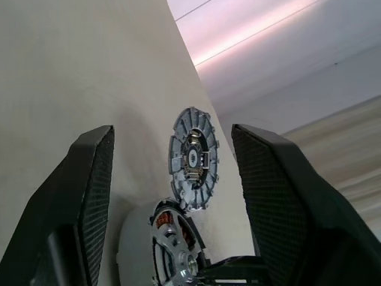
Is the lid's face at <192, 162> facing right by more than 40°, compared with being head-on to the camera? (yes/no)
yes
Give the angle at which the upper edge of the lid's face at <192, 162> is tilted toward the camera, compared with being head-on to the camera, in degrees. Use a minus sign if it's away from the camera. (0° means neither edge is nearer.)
0
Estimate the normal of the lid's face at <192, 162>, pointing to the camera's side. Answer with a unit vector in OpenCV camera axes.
x=0.87, y=-0.03, z=-0.49
